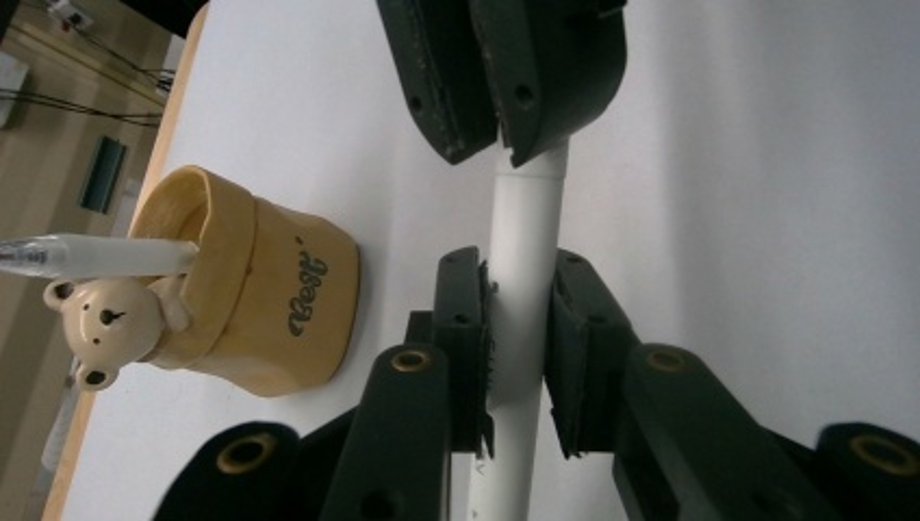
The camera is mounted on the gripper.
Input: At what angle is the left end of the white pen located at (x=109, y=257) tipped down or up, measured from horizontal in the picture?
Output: 1° up
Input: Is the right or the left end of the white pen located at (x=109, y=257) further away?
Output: the right end
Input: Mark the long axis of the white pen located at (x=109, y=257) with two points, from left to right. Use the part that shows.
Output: (x=0, y=255) and (x=196, y=259)
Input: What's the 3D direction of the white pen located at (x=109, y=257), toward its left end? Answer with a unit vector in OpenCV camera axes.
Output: (-0.07, -0.01, -1.00)
